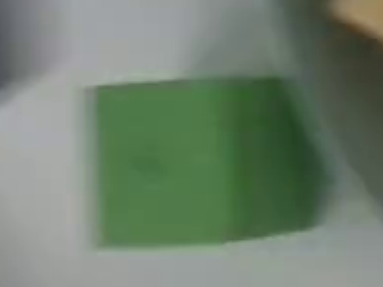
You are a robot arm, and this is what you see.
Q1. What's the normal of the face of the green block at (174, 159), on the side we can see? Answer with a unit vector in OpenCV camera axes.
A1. [-0.52, 0.07, -0.85]

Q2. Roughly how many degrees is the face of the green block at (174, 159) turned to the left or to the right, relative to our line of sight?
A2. to the left by 32°

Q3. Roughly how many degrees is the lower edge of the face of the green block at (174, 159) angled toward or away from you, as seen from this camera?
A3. away from me by 5°

